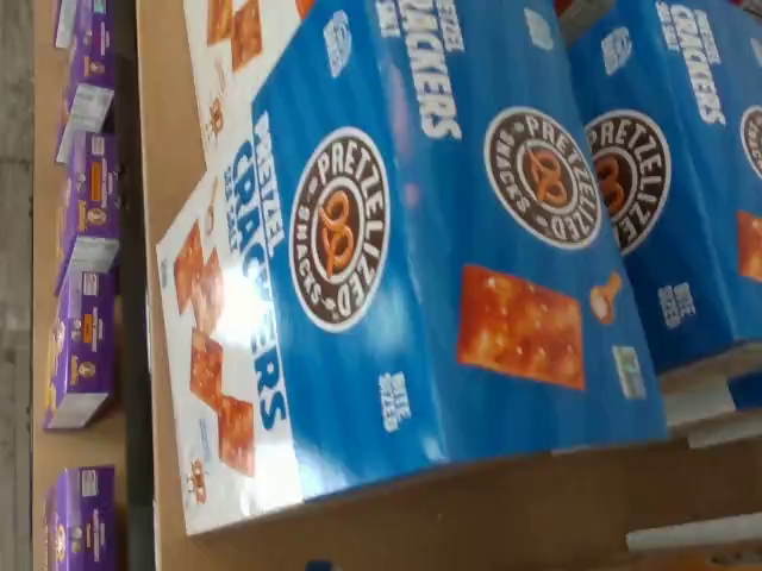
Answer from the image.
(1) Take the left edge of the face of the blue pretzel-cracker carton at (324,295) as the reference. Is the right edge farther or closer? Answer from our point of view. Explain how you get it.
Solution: Normal (right, down, forward): (-0.85, -0.05, -0.53)
Result: Closer.
